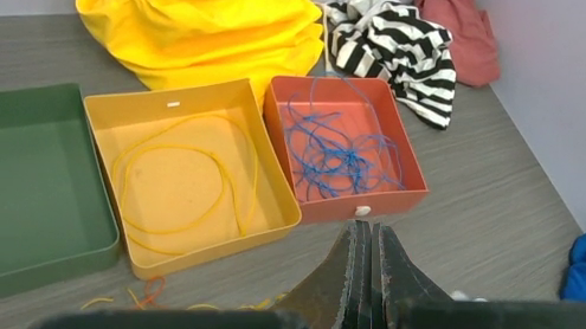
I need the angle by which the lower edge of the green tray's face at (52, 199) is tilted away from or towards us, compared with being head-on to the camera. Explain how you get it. Normal (right, down, forward): [0.23, -0.50, -0.84]
Result: towards us by 27°
